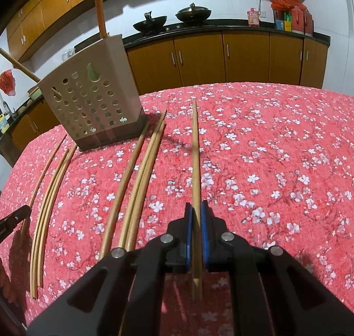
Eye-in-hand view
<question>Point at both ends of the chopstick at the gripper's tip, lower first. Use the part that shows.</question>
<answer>column 198, row 300 and column 194, row 99</answer>
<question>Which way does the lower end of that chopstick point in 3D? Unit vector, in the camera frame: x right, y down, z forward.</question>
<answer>[-0.06, 0.76, -0.65]</answer>
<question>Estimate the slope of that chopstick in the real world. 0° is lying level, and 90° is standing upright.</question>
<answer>0°.</answer>
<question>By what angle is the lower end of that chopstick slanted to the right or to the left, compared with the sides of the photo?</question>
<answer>1° right.</answer>
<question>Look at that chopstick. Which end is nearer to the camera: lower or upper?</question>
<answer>Lower.</answer>
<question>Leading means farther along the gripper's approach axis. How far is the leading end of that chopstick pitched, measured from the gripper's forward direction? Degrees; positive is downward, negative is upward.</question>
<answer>-35</answer>
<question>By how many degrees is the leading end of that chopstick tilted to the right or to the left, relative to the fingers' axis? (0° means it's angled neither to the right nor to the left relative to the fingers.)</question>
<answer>1° left.</answer>
